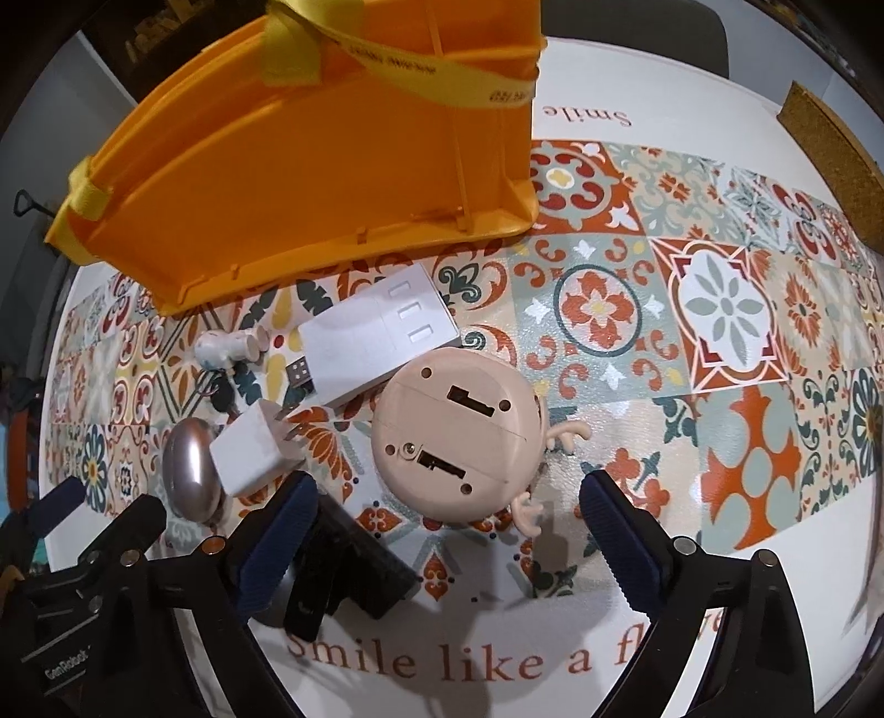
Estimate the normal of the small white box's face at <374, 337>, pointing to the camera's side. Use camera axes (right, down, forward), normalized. (-0.15, -0.30, -0.94)
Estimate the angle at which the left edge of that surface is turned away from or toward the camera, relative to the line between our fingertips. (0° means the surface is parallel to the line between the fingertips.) Away from the camera by 8 degrees.
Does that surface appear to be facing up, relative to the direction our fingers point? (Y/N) Y
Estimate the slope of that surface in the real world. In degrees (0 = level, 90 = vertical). 1 degree.
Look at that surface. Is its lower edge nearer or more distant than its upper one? Nearer.
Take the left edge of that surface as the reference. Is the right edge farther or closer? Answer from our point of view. Closer.
